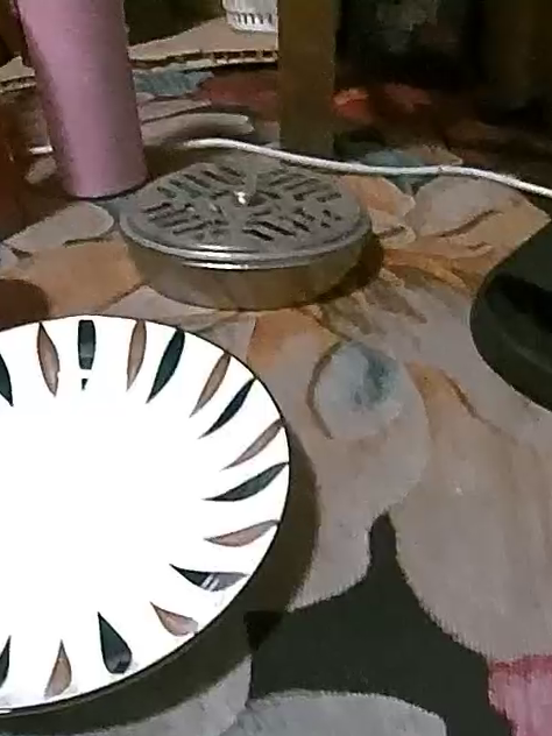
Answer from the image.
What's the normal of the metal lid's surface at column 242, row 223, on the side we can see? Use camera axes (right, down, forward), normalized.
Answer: [0.02, -0.78, -0.62]
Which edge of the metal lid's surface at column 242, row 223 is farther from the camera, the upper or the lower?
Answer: Upper
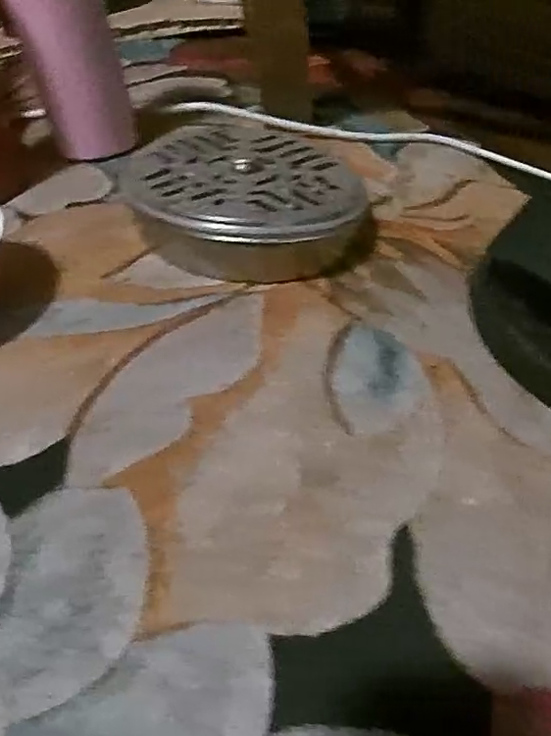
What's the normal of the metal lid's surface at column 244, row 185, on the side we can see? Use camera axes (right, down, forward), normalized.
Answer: [0.06, -0.70, -0.71]
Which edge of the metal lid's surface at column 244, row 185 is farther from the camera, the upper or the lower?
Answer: Upper
